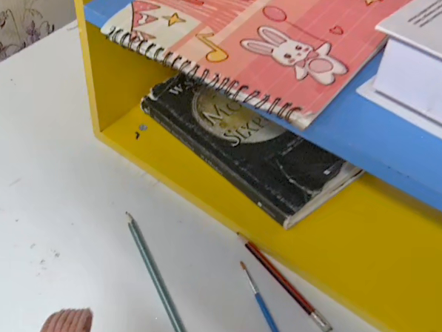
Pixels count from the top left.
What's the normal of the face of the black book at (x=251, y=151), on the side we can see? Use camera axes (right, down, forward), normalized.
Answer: x=0.04, y=-0.72, z=-0.70
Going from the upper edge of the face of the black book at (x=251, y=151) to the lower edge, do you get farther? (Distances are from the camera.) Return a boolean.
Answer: False
